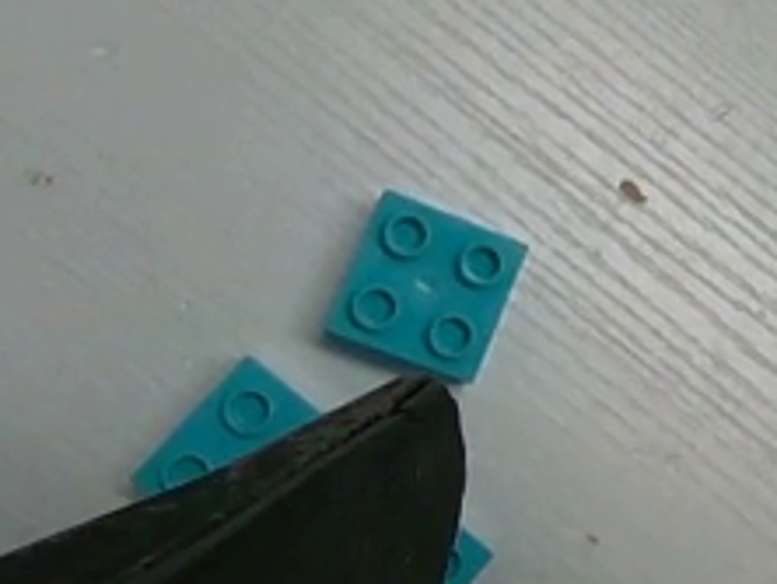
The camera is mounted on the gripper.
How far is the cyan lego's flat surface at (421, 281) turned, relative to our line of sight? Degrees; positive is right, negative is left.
1
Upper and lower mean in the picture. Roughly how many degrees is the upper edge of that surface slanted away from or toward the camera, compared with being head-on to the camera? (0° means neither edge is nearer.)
2 deg away.
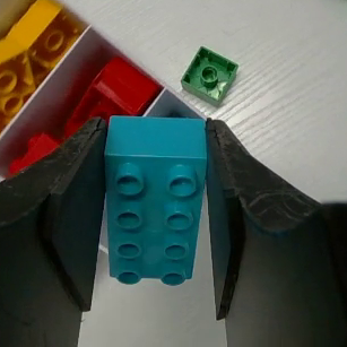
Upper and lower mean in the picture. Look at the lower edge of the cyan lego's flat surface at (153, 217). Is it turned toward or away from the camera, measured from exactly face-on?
Away.
